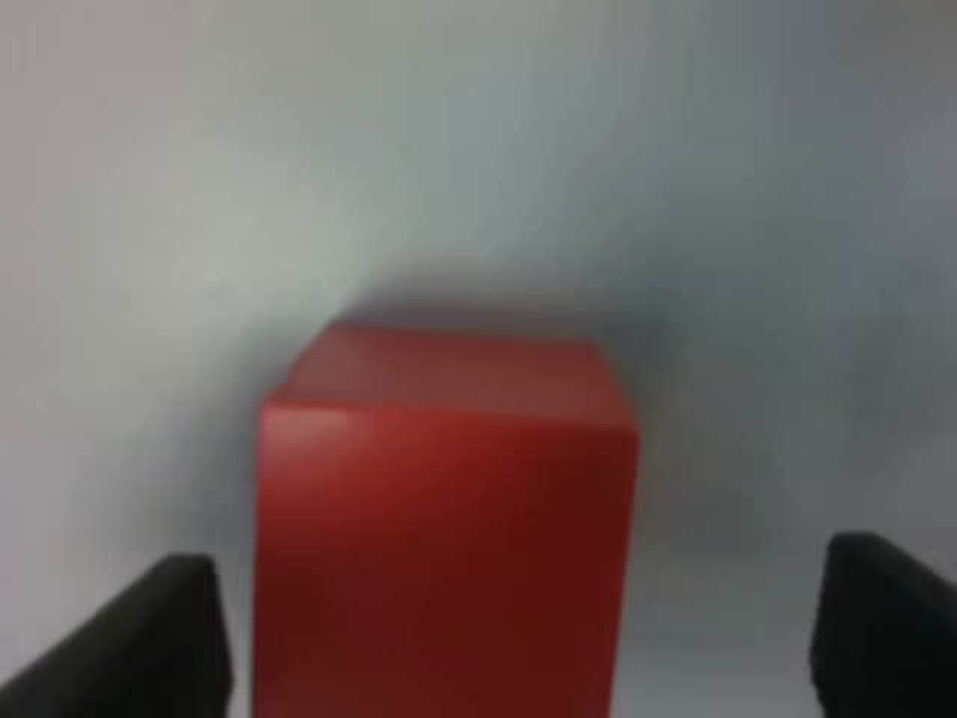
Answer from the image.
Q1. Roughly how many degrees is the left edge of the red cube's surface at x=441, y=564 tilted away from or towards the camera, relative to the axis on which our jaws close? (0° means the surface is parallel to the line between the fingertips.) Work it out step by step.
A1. Normal (right, down, forward): x=0.03, y=0.20, z=-0.98
Line between the fingertips: x=1.00, y=-0.01, z=0.00
Result: 1° towards

